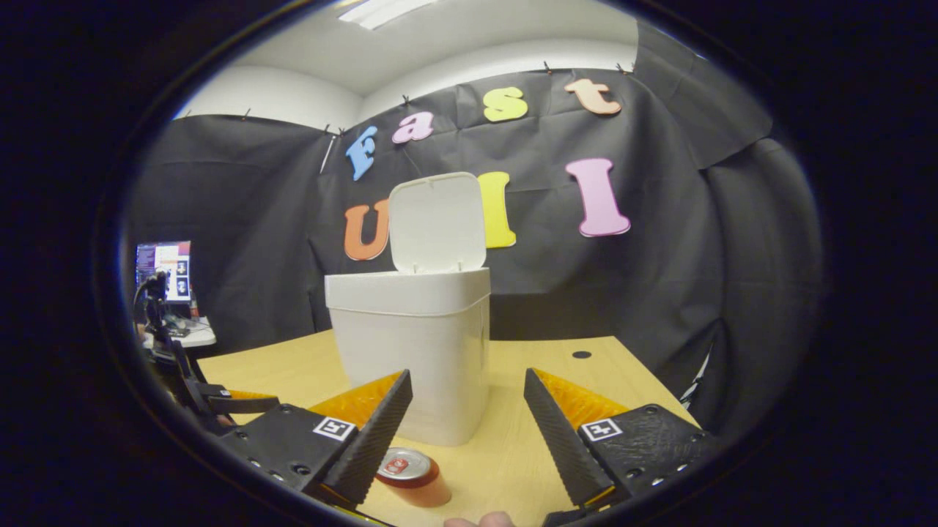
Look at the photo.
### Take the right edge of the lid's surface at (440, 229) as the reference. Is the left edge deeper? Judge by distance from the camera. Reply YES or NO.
YES

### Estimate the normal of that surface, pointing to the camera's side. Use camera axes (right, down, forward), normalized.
[-0.32, 0.03, -0.95]

